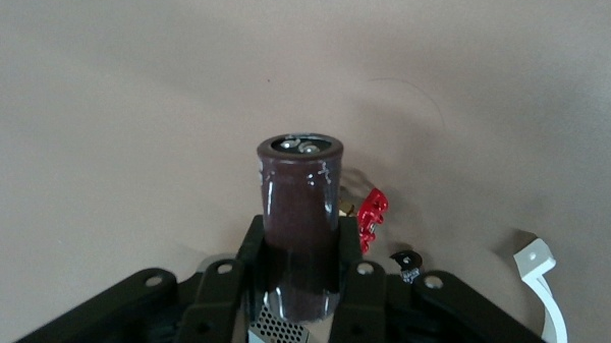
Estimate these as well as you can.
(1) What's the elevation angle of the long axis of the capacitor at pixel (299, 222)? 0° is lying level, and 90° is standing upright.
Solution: 5 degrees.
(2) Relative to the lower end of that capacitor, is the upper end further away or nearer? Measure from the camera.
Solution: Nearer.
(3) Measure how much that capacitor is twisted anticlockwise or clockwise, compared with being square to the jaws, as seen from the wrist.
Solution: 1 degree anticlockwise.
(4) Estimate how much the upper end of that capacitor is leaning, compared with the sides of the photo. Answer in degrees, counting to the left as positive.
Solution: 3
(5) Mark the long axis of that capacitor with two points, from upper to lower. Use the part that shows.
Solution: (294, 134) and (305, 322)
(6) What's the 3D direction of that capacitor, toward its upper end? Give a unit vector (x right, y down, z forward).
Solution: x=-0.06, y=-0.94, z=-0.33
